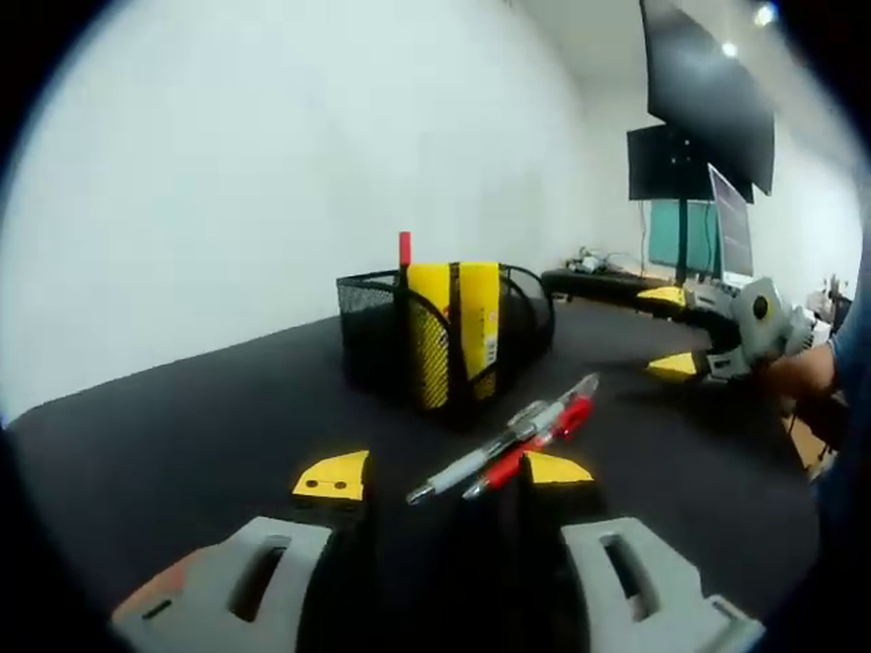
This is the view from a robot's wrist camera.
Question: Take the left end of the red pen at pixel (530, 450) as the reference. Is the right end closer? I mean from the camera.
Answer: no

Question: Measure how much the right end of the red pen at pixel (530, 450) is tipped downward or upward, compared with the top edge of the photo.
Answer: up by 36 degrees

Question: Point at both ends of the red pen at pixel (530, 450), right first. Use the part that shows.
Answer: (593, 399) and (461, 494)

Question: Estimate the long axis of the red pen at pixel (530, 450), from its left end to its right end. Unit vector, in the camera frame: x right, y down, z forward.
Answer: x=0.81, y=-0.15, z=0.56

